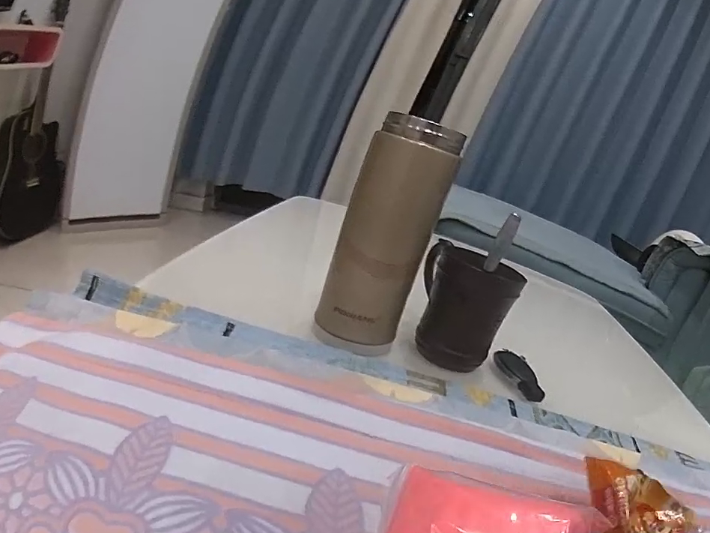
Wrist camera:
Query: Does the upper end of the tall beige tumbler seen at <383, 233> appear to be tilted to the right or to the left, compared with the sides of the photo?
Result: To the right
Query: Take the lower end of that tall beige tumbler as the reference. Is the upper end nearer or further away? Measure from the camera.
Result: Nearer
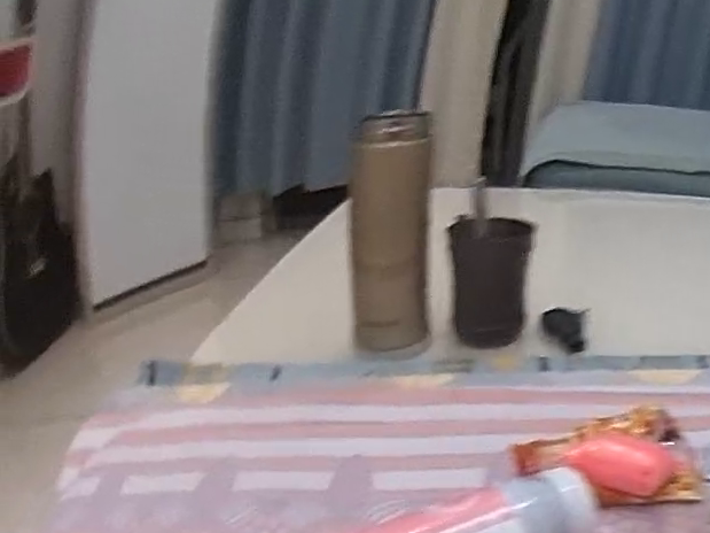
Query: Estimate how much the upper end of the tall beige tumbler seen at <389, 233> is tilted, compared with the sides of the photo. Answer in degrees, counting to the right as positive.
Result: 0
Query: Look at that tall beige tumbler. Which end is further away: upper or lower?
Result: The lower end
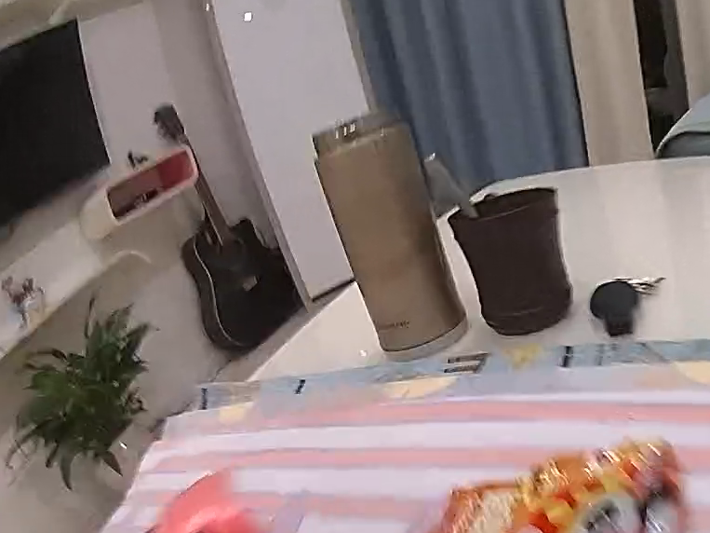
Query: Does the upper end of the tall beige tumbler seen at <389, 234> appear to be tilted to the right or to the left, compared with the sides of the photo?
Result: To the left
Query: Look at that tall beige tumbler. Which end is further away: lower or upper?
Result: The lower end
